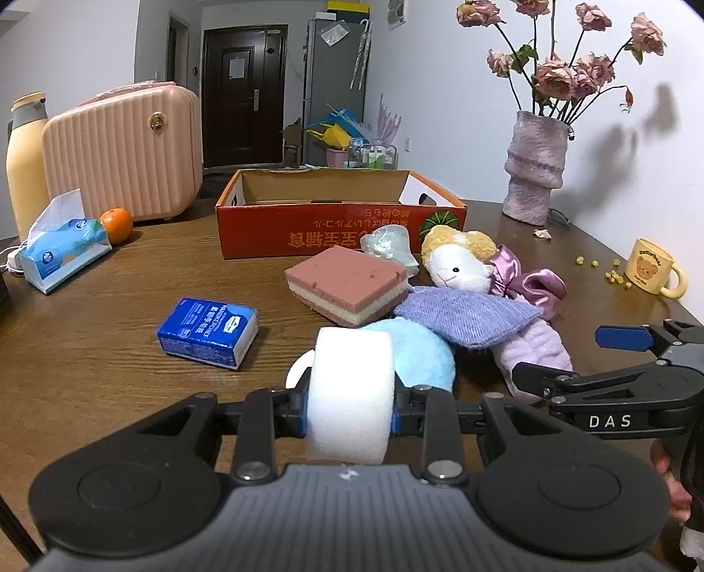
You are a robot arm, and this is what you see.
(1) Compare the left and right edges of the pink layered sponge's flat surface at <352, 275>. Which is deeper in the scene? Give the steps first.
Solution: Normal (right, down, forward): [-0.12, -0.83, -0.55]
Result: The left edge
